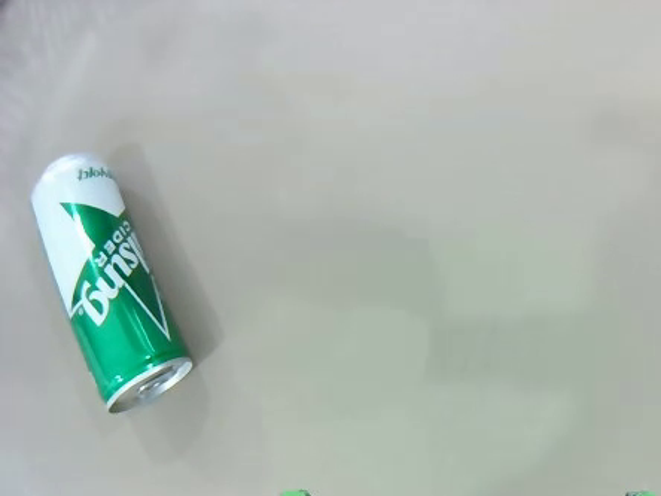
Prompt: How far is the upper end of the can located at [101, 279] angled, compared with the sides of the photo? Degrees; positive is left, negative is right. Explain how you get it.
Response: Ends: upper [59, 159]; lower [155, 396]
Result: 22

